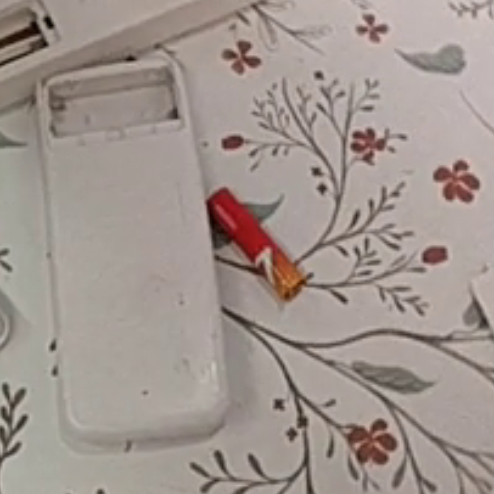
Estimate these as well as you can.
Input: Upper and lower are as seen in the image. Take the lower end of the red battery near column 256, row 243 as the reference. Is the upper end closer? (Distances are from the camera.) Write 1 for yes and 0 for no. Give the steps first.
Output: Ends: upper column 213, row 195; lower column 298, row 292
Axis, lower to upper (right, down, forward): (-0.65, -0.72, 0.25)
Result: 0
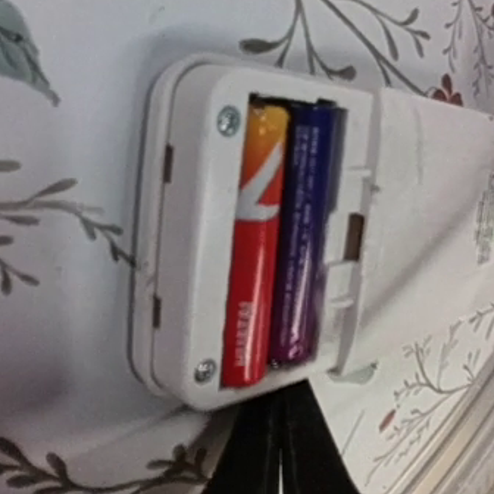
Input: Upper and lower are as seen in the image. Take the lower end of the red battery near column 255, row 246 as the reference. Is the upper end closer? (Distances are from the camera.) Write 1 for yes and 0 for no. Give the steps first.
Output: Ends: upper column 268, row 104; lower column 242, row 388
Axis, lower to upper (right, down, forward): (0.09, -0.97, -0.22)
Result: 1
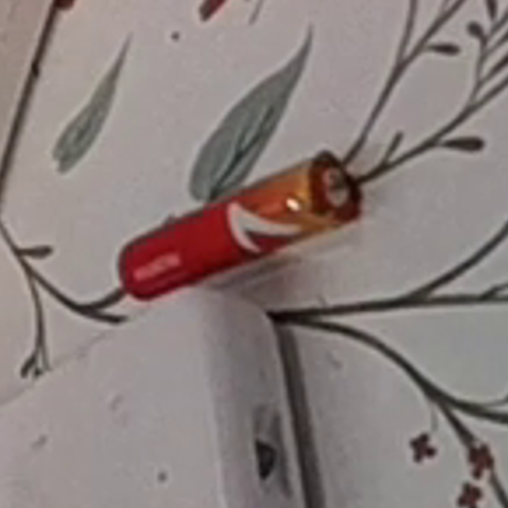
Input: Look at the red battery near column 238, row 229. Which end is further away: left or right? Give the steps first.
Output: Ends: right column 358, row 184; left column 120, row 278
Axis, left to right (right, down, forward): (0.72, -0.25, -0.65)
Result: the left end
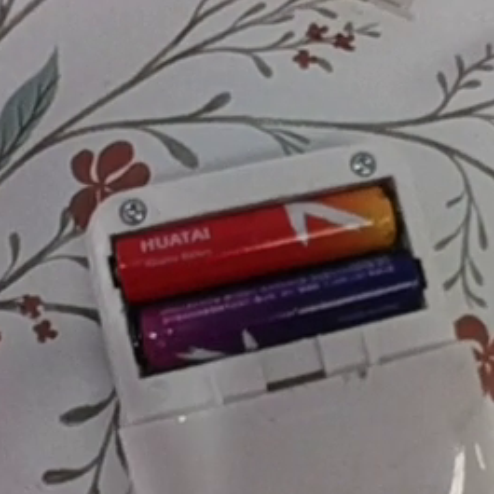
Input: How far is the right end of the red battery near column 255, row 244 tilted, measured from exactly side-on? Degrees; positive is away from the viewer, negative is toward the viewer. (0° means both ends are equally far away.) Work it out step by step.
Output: Ends: right column 395, row 212; left column 115, row 277
Axis, left to right (right, down, forward): (0.97, -0.22, 0.07)
Result: 5
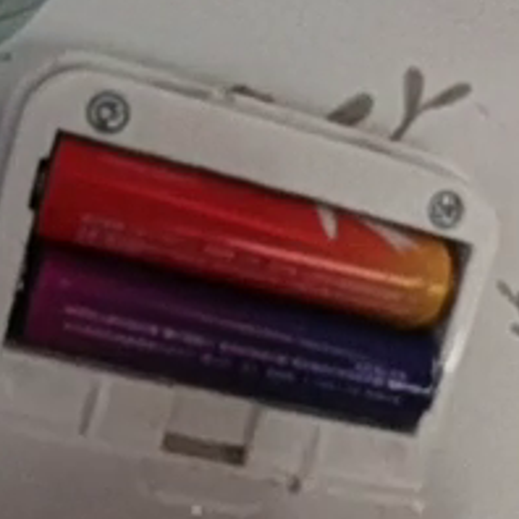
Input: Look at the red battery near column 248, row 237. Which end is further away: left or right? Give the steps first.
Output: Ends: right column 452, row 294; left column 43, row 180
Axis, left to right (right, down, forward): (0.93, 0.25, 0.27)
Result: the right end
